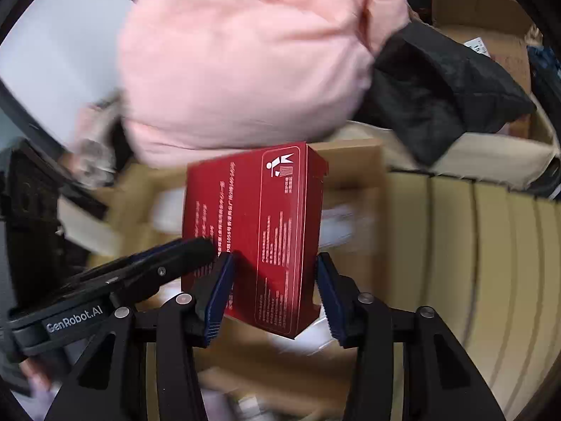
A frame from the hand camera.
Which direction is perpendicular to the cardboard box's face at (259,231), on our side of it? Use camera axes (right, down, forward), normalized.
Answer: x=-0.52, y=-0.19, z=-0.83
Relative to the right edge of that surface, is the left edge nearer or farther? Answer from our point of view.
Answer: farther
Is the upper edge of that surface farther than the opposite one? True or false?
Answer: true
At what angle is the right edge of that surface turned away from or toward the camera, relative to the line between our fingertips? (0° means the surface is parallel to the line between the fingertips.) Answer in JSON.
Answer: {"direction": "toward", "degrees": 33}
